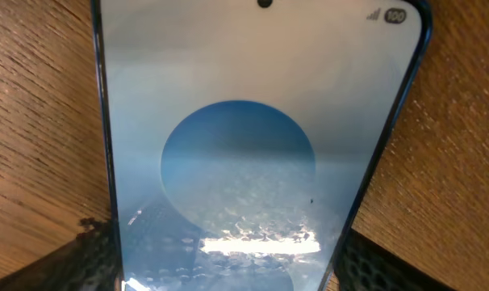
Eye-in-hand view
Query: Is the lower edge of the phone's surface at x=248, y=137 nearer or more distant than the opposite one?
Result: More distant.
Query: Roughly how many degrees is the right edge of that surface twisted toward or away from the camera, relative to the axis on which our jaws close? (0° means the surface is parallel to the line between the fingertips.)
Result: 1 degree toward.
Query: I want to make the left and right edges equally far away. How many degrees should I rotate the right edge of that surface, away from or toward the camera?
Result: Turn it 2 degrees toward the camera.
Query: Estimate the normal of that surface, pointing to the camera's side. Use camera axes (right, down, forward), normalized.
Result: x=0.02, y=0.43, z=-0.90
